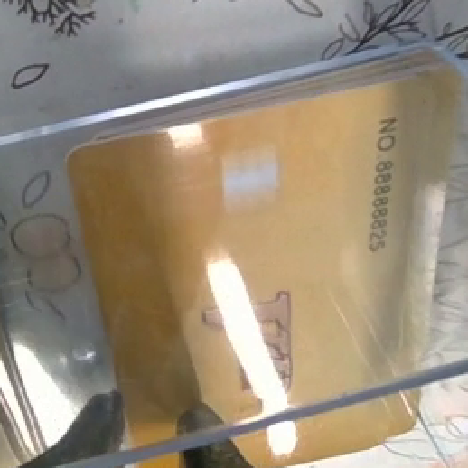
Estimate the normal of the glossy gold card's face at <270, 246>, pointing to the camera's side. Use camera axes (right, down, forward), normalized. x=0.18, y=0.50, z=-0.84
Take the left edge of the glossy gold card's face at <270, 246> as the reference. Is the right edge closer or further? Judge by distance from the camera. further
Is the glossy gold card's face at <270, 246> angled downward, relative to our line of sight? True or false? true
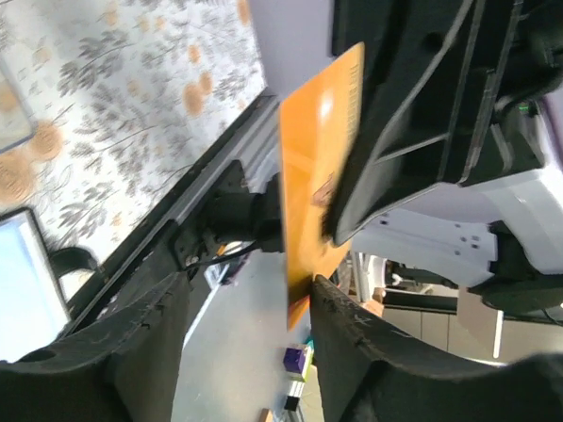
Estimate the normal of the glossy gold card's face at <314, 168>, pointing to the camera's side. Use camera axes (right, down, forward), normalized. x=0.84, y=0.24, z=-0.49
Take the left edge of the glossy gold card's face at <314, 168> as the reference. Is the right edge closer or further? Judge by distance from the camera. further
